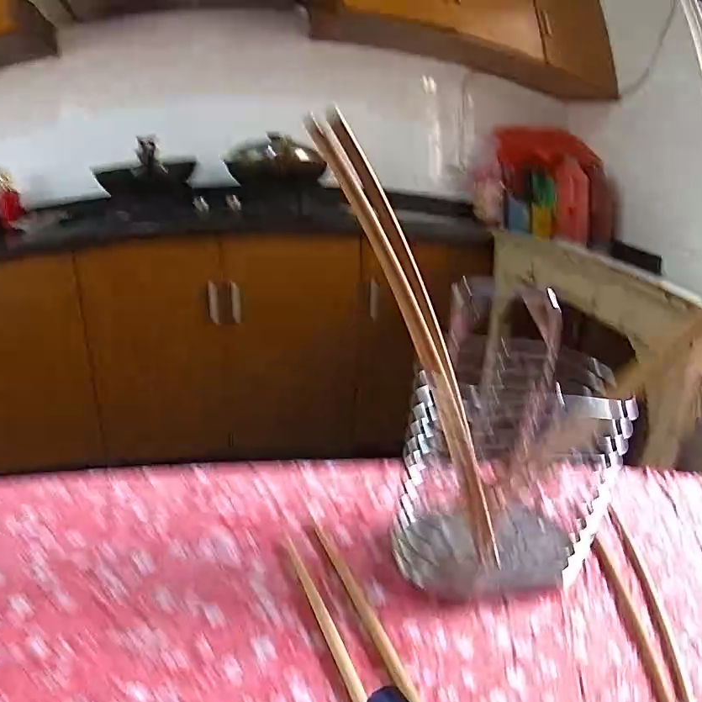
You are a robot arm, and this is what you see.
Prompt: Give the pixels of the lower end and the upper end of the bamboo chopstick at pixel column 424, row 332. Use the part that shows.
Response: column 488, row 567 and column 315, row 114

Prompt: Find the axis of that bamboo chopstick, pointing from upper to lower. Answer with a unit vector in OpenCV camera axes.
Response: x=0.37, y=0.86, z=0.35

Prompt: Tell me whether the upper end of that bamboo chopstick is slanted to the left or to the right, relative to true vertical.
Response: left

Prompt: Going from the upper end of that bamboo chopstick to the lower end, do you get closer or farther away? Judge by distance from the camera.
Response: farther away

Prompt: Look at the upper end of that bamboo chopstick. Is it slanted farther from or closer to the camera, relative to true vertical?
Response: closer

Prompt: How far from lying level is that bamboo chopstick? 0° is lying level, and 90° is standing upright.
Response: 63 deg

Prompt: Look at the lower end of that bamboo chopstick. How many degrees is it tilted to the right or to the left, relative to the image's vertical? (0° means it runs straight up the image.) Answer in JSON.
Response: {"direction": "right", "degrees": 21}

